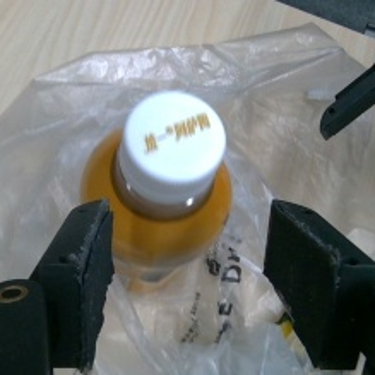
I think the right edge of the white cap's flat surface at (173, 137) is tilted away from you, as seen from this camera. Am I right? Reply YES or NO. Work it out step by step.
Normal (right, down, forward): x=0.17, y=-0.31, z=-0.94
Result: YES
